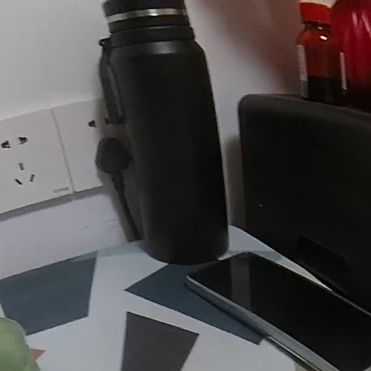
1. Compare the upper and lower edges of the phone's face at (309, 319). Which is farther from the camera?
the upper edge
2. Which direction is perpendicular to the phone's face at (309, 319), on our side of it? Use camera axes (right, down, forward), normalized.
(-0.11, -0.95, -0.28)
